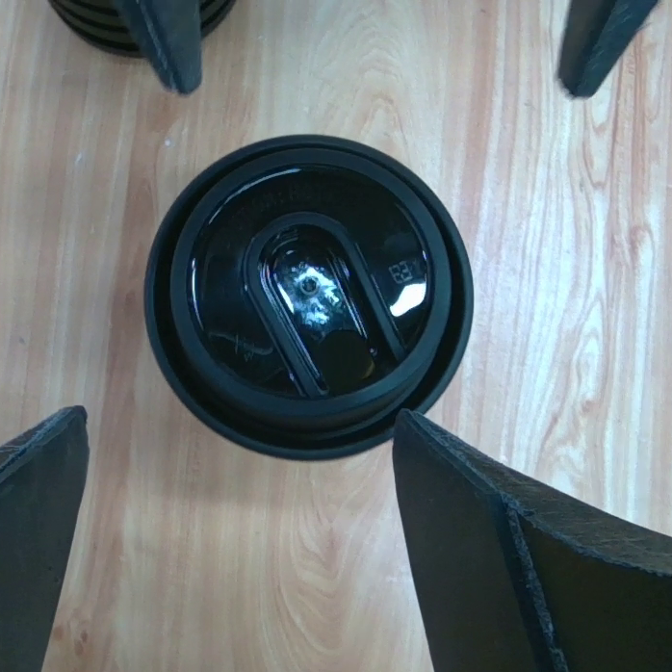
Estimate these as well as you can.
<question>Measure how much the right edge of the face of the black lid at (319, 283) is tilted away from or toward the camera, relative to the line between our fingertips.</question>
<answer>4 degrees toward the camera</answer>
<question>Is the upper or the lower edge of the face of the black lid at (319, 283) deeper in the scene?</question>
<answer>The upper edge</answer>
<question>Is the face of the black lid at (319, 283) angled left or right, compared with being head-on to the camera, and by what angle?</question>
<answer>3 degrees right</answer>
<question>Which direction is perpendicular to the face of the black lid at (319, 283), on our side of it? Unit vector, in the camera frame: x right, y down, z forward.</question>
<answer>x=0.08, y=-0.16, z=-0.98</answer>
